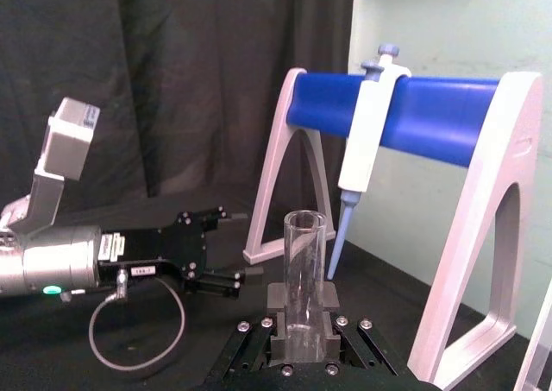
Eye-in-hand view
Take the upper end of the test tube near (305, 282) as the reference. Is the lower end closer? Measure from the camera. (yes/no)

no

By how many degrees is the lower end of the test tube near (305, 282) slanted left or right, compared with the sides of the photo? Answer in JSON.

{"direction": "left", "degrees": 1}

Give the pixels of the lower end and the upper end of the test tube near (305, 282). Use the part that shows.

(303, 363) and (307, 210)

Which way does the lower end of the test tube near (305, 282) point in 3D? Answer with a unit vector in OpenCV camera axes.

(0.00, 0.95, 0.30)

